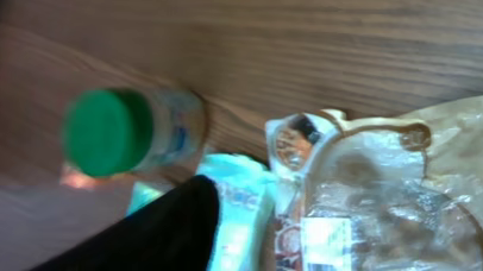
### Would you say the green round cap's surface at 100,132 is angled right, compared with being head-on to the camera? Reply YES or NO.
NO

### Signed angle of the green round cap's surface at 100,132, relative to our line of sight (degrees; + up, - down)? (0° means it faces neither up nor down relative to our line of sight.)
-4

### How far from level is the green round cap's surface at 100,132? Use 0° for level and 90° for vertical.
5 deg.

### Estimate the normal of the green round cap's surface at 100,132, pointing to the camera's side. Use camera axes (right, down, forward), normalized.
[-0.54, 0.08, -0.84]

